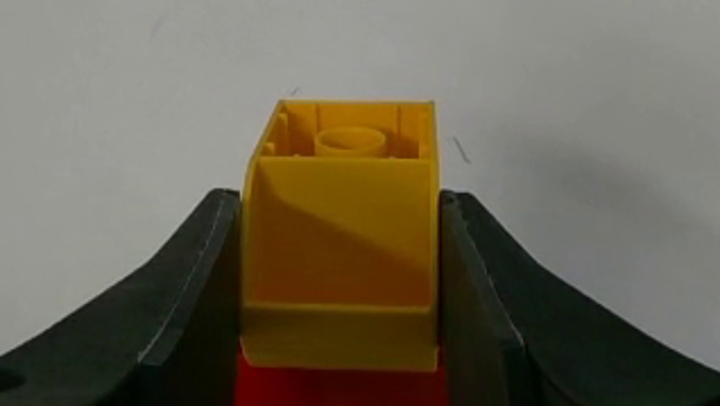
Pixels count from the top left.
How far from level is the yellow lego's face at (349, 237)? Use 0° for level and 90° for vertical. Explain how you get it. Normal (right, down, forward): x=-0.03, y=-0.27, z=-0.96
Up: x=-0.49, y=-0.15, z=-0.86
Result: 28 degrees.
